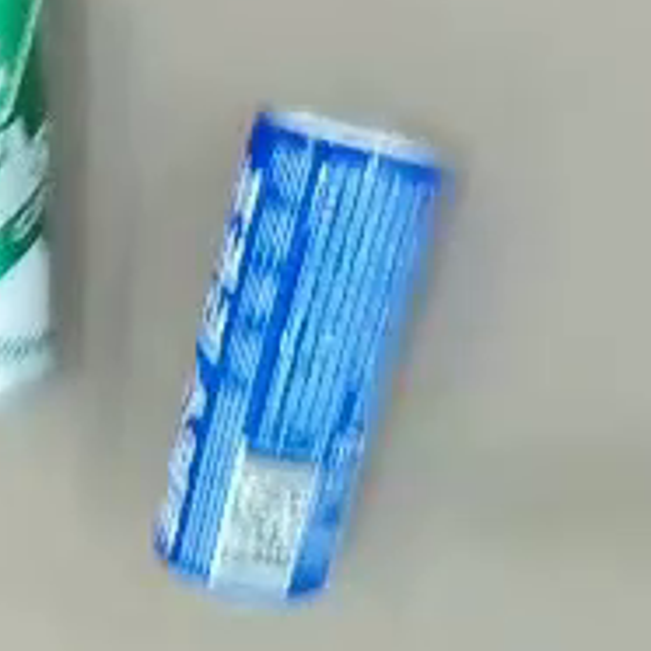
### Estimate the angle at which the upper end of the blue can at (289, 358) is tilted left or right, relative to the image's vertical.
right by 14°

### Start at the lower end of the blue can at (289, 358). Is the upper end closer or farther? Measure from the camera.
closer

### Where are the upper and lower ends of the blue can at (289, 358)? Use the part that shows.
(351, 124) and (231, 593)

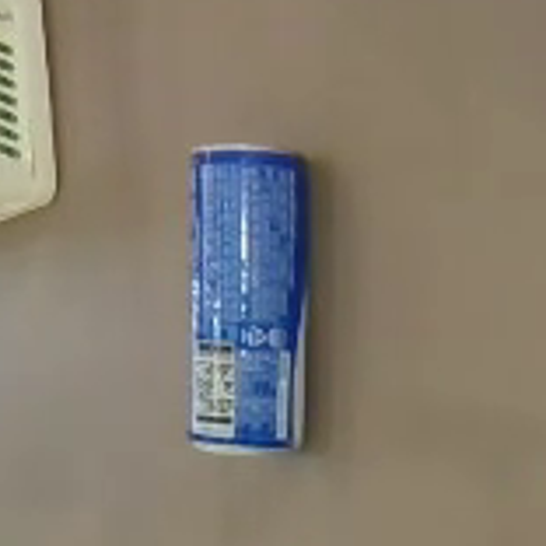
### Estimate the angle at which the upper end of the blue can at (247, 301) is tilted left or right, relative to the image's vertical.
right by 3°

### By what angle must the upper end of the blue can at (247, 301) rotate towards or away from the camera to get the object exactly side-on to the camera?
turn it towards the camera by 2°

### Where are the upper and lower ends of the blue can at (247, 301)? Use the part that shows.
(252, 149) and (238, 453)

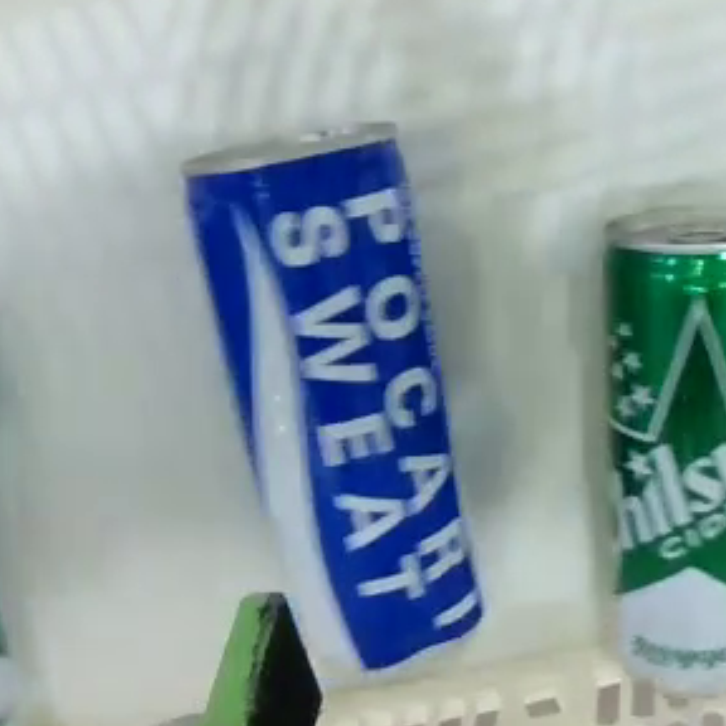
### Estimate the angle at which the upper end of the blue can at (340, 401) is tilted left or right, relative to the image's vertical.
left by 11°

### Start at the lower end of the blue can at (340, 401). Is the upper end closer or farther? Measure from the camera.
closer

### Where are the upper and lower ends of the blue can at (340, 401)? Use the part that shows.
(292, 136) and (398, 664)

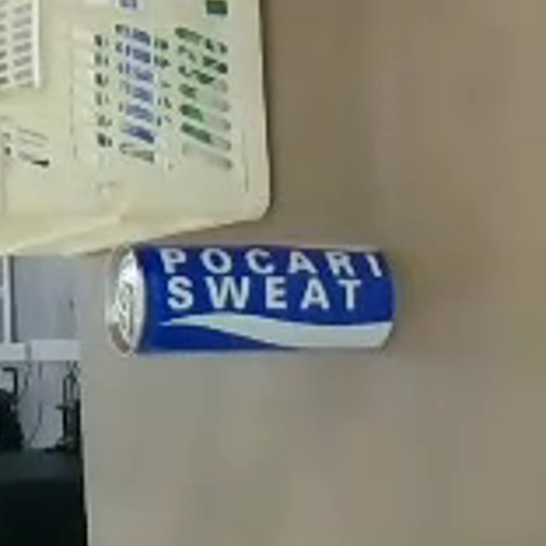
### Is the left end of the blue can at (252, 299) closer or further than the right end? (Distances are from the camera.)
closer

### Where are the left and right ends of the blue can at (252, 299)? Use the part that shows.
(110, 297) and (394, 304)

